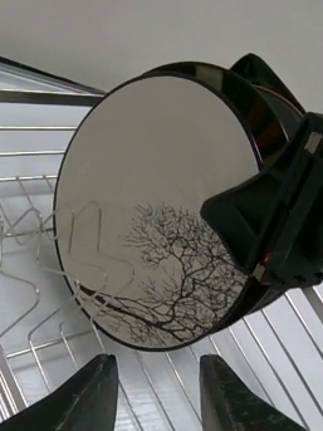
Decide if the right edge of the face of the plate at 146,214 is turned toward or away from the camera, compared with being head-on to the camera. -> toward the camera
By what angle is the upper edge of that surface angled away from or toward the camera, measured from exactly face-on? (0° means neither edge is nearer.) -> away from the camera by 4 deg
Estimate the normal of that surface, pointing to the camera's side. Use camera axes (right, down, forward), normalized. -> [-0.57, -0.06, -0.82]
